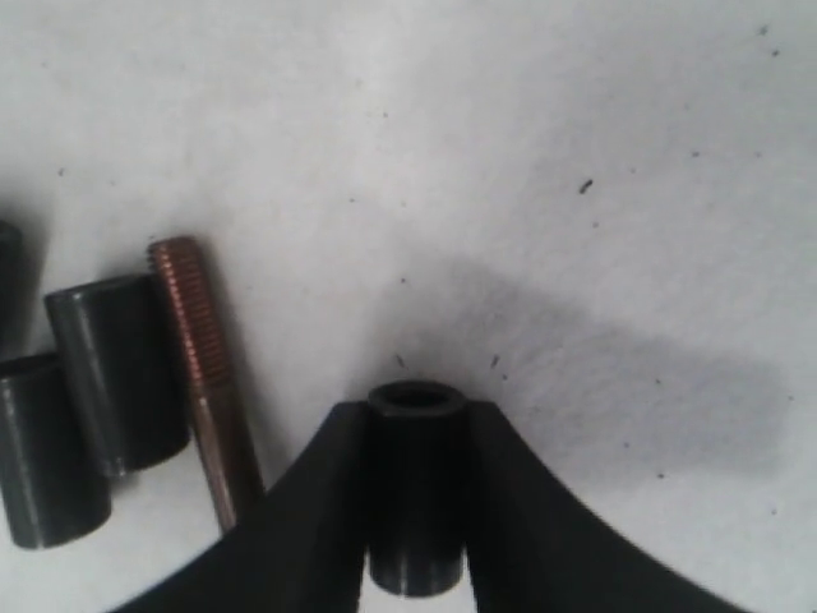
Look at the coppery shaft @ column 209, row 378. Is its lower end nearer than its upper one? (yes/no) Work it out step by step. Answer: Ends: lower column 244, row 524; upper column 174, row 238
Axis, upper to lower (right, down, forward): (0.21, 0.97, 0.12)
Result: No.
